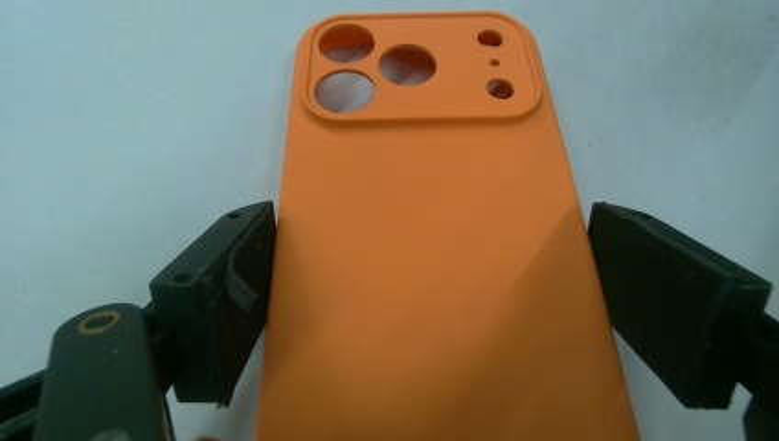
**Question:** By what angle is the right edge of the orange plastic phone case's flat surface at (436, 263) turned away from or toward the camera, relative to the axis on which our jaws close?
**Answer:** 0°

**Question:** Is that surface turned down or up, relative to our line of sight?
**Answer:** Up

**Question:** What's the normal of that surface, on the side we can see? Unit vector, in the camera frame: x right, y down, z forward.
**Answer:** (0.00, -0.41, -0.91)

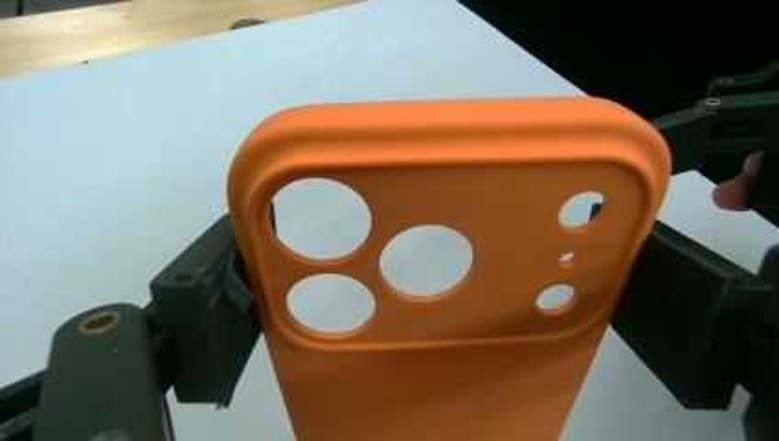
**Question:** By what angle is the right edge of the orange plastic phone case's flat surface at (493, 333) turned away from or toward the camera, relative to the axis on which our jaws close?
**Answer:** 2° away from the camera

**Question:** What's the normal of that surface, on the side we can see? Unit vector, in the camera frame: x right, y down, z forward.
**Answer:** (0.04, 0.49, -0.87)

